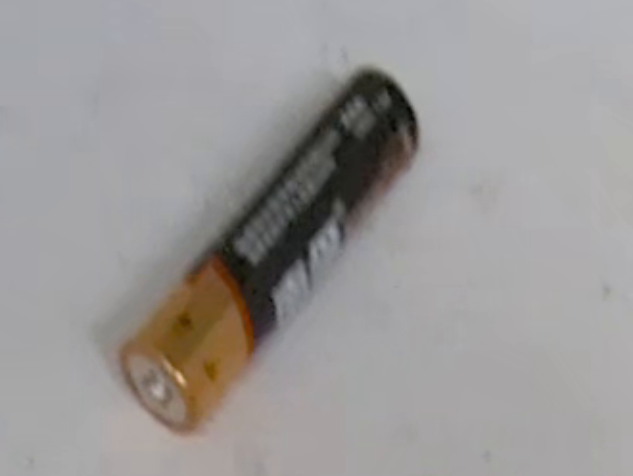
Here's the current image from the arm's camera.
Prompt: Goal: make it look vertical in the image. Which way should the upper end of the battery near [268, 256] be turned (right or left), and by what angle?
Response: Turn it left by 39 degrees

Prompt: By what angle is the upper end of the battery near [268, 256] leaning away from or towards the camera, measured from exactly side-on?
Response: Away from the camera by 32 degrees

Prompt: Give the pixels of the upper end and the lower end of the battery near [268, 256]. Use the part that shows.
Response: [401, 92] and [145, 406]

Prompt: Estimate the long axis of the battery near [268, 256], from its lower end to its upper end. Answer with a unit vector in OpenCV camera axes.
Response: [0.60, -0.58, 0.55]

